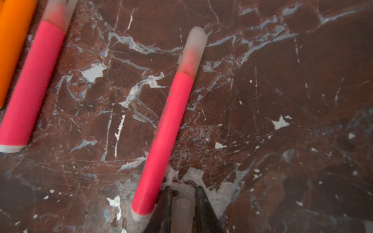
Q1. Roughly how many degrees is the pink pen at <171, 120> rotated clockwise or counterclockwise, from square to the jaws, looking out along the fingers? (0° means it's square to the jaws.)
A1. 22 deg clockwise

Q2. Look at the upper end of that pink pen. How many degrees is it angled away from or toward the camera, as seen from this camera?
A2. 3 deg away from the camera

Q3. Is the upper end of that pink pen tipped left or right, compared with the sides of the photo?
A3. Right

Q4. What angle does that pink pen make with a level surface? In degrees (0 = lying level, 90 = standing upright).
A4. 1 deg

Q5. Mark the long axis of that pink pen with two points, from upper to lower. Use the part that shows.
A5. <200, 27> and <139, 219>

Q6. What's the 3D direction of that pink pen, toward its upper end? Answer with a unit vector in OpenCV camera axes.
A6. x=0.31, y=-0.94, z=0.10

